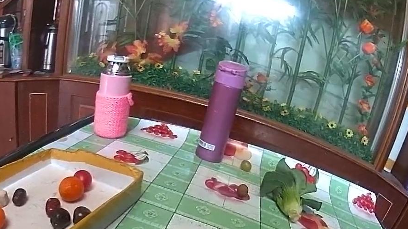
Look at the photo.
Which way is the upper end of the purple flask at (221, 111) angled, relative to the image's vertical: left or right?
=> right
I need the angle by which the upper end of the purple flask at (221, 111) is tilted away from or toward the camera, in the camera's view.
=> toward by 11 deg
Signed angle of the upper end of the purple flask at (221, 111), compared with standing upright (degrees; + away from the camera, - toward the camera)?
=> 0
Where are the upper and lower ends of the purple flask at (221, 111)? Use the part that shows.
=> (232, 61) and (208, 161)
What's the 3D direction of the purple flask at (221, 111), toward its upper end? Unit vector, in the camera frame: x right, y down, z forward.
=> [0.23, -0.95, -0.22]
